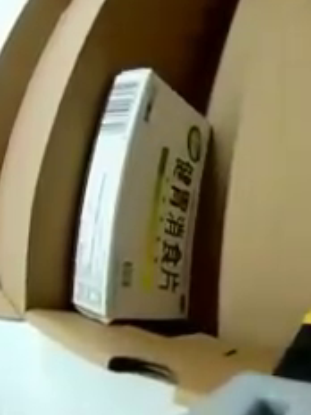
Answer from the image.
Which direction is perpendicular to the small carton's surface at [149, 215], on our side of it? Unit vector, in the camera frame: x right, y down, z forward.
x=0.73, y=0.08, z=-0.68
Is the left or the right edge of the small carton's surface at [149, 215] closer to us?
Left.
